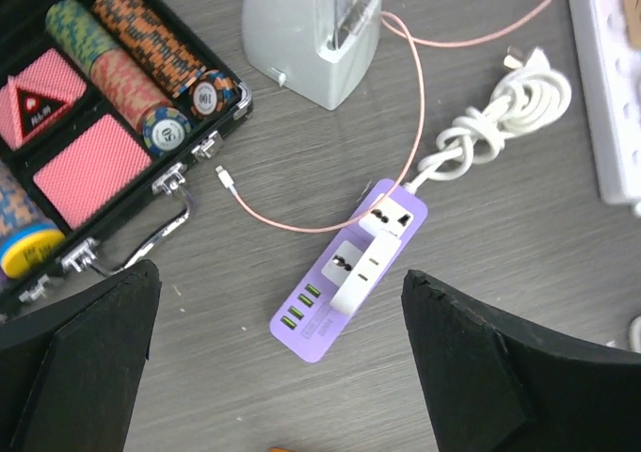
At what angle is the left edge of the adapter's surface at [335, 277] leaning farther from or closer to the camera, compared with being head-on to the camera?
closer by 4 deg
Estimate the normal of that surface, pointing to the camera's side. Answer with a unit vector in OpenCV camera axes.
(0.03, -0.19, -0.98)
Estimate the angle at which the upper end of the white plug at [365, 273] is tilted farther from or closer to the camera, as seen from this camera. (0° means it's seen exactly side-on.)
farther by 7 deg
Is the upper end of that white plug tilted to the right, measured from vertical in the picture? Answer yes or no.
yes
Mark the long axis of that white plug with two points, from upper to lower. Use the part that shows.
[392, 234] and [339, 312]
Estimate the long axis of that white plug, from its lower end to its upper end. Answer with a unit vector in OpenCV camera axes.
(0.56, -0.81, 0.15)
